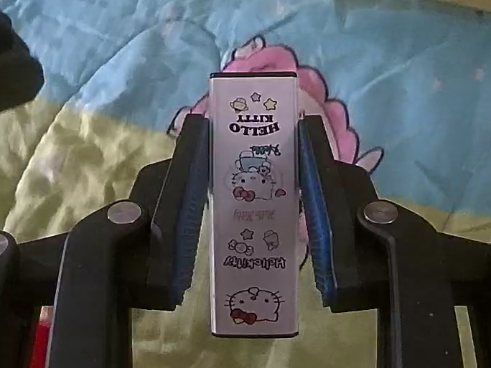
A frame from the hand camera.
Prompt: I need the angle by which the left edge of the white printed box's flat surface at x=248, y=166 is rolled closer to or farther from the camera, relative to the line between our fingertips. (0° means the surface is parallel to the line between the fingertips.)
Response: Farther by 5 degrees

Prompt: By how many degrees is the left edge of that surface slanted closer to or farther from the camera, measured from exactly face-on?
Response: Farther by 6 degrees

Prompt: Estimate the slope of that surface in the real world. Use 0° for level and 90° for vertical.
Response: 13 degrees

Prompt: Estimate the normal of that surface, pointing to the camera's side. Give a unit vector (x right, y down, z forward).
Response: [-0.12, -0.04, -0.99]

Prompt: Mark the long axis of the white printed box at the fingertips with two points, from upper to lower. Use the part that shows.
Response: x=254, y=72 and x=255, y=336

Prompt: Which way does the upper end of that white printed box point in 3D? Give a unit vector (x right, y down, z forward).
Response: [0.00, -1.00, -0.01]

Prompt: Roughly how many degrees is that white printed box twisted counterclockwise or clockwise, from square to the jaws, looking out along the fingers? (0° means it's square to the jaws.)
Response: 0 degrees

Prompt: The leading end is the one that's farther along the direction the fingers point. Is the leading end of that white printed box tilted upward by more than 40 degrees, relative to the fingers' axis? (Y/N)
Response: Y

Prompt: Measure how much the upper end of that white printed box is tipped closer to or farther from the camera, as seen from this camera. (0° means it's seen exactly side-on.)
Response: Closer by 4 degrees

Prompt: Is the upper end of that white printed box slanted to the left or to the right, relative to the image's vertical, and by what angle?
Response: 0 degrees

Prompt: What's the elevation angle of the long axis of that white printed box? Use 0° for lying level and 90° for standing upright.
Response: 15 degrees

